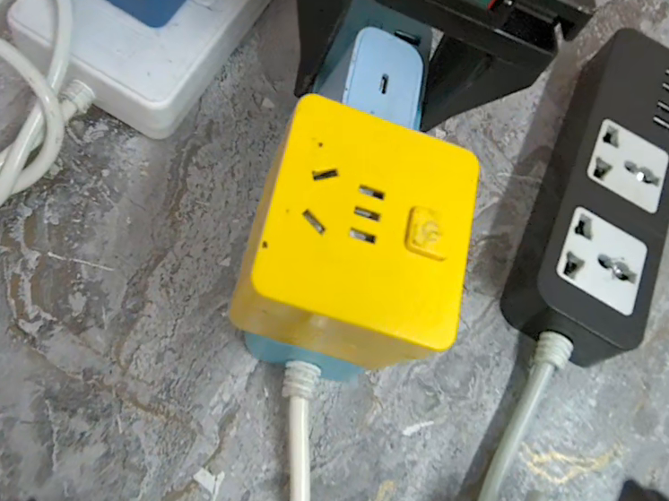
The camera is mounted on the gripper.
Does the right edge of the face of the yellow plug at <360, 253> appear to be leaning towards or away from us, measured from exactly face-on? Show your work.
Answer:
Normal (right, down, forward): [0.22, -0.23, -0.95]
Result: away
